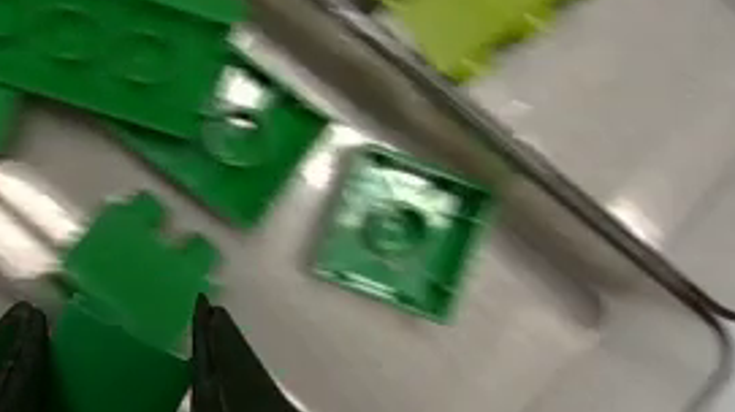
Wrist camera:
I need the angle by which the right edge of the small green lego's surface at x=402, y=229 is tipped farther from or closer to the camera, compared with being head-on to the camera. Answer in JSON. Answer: {"direction": "farther", "degrees": 5}
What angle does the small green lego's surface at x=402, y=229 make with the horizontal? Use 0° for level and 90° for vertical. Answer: 4 degrees
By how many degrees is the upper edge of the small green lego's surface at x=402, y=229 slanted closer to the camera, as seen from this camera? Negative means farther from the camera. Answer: 1
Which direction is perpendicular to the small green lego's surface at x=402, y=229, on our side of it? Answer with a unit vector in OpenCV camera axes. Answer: [0.06, 0.00, -1.00]
